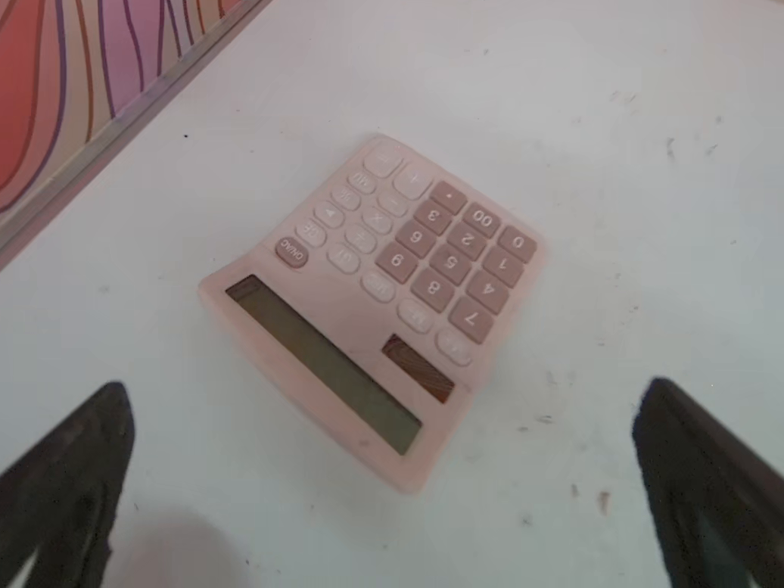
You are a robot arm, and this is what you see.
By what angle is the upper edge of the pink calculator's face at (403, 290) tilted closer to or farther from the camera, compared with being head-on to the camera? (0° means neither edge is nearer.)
farther by 29 deg
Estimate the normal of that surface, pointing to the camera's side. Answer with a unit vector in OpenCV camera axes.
(0.15, -0.48, -0.87)
